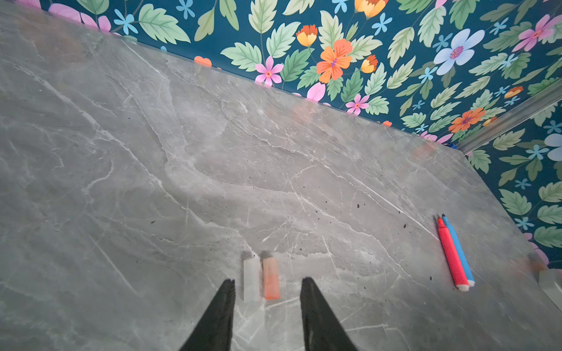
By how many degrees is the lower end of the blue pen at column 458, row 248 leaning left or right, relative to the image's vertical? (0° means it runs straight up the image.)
right by 22°

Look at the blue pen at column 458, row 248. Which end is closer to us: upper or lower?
the lower end

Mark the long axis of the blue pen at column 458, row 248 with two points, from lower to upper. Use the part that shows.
column 474, row 286 and column 444, row 214

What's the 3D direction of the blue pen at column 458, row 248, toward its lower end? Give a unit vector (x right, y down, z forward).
x=-0.18, y=0.72, z=-0.67

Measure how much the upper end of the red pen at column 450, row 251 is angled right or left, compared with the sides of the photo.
left by 19°

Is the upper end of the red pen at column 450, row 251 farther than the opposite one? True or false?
true

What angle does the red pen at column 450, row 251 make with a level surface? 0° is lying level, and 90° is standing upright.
1°

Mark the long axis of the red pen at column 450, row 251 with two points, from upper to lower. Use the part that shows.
column 438, row 216 and column 464, row 291

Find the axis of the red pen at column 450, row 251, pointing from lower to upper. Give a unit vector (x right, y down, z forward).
x=0.20, y=-0.72, z=0.66

